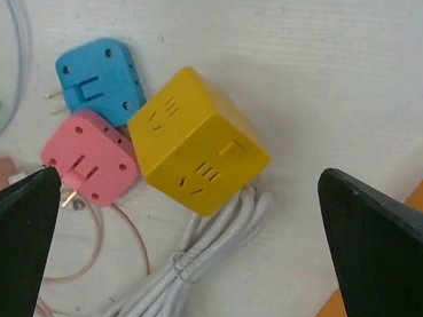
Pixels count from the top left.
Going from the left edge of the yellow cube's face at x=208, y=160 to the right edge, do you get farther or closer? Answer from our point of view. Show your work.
Normal (right, down, forward): (0.25, 0.59, -0.77)
Result: farther
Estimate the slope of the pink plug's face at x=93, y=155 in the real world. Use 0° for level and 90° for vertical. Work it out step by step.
Normal (right, down, forward): (-0.16, 0.42, -0.89)
Up: (-0.16, 0.15, -0.98)
Result: 16 degrees
